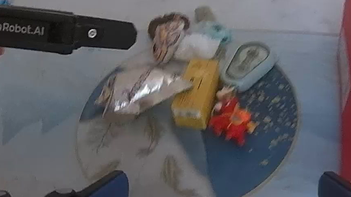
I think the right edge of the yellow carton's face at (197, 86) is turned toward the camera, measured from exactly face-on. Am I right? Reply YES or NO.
YES
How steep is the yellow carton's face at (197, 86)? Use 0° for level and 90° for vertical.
3°
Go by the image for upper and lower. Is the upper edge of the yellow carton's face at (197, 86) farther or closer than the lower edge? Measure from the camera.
Farther
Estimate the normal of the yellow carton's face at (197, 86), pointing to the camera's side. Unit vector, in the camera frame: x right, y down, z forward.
x=-0.17, y=-0.65, z=-0.74
